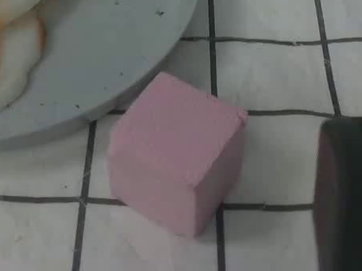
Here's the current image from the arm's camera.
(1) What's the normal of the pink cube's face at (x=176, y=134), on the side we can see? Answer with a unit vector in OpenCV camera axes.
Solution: x=-0.04, y=-0.56, z=-0.83
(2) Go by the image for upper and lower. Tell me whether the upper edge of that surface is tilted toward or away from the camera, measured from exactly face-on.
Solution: Away.
